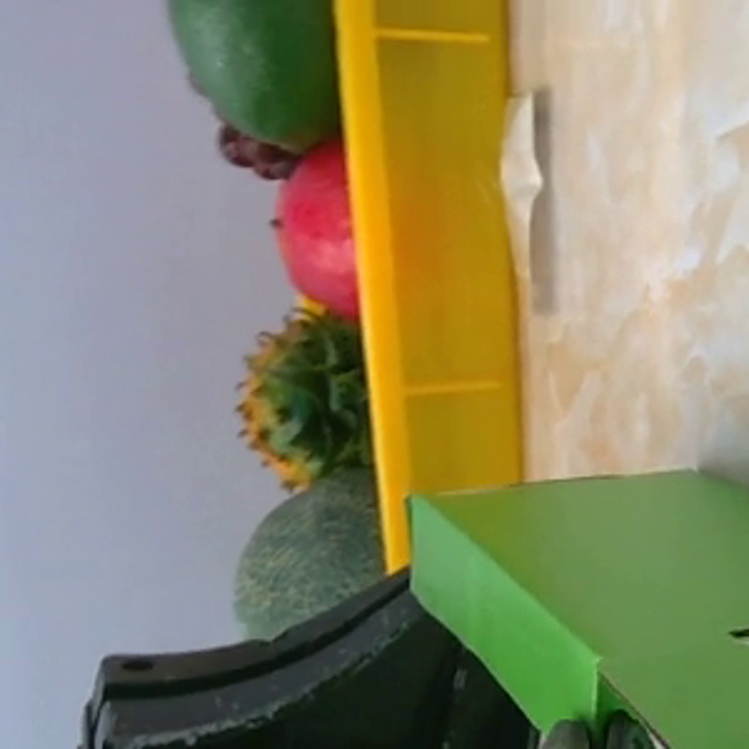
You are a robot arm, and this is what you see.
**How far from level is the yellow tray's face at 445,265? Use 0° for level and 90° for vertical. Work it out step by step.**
Normal (right, down, forward): (0.37, 0.16, -0.92)
Up: (-0.98, 0.10, -0.15)
Result: 78 degrees.

